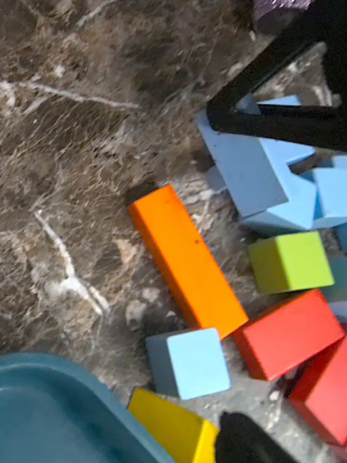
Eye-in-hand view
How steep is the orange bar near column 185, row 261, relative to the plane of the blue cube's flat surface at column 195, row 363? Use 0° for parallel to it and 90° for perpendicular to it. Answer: 1 degree
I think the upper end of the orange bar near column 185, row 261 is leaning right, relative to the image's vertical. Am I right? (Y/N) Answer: N
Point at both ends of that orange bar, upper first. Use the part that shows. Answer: column 148, row 193 and column 226, row 336
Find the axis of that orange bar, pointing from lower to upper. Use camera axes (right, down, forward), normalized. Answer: x=-0.48, y=-0.88, z=0.01
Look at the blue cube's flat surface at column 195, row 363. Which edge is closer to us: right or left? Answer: the left edge
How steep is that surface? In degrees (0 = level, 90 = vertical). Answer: 2 degrees
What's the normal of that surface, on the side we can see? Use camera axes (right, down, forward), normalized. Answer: x=0.42, y=-0.22, z=-0.88
